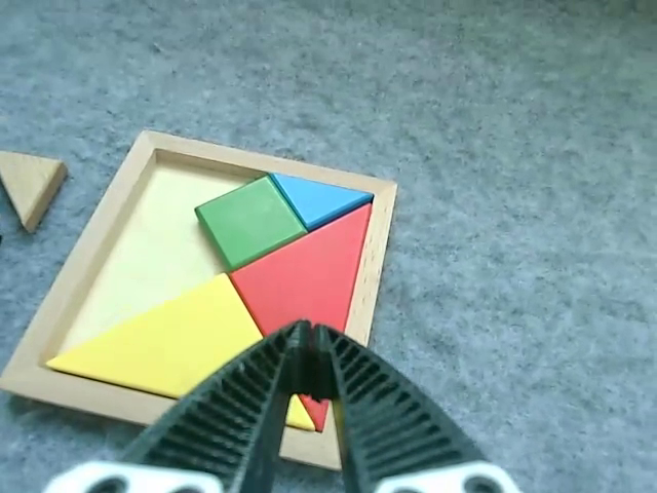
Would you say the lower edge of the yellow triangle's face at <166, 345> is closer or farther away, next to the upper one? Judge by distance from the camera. closer
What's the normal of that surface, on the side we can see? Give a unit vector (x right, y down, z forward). [0.05, -0.50, -0.87]
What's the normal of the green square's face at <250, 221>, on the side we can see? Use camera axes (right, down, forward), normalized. [0.05, -0.51, -0.86]
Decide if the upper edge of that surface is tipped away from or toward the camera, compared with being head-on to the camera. away
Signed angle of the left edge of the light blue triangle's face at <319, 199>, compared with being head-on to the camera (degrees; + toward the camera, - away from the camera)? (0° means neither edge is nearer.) 3
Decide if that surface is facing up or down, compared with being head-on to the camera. up
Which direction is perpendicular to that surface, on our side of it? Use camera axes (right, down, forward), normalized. [0.06, -0.52, -0.85]
